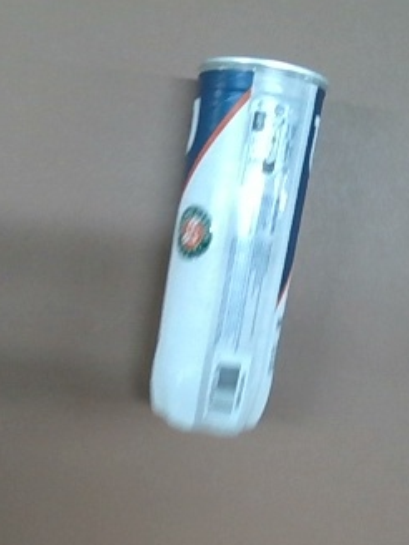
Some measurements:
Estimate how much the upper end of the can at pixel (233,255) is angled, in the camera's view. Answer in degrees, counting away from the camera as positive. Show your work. Ends: upper (263,58); lower (205,433)
Axis, lower to upper (right, down, forward): (0.14, -0.98, -0.10)
Result: -4
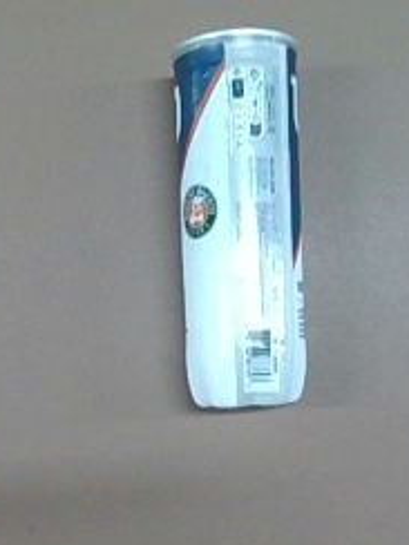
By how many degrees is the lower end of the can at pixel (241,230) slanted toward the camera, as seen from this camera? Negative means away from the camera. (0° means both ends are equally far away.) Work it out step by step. Ends: lower (253,407); upper (228,29)
Axis, upper to lower (right, down, forward): (0.08, 0.99, -0.08)
Result: 7
